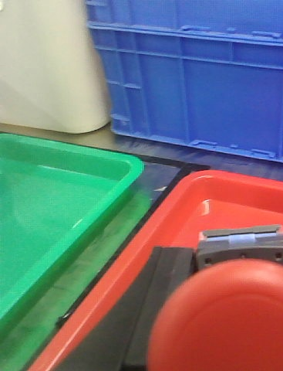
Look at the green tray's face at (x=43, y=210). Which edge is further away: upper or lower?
upper
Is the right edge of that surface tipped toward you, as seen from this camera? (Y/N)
Y
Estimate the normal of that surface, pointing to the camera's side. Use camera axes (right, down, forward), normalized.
(-0.17, -0.80, -0.57)
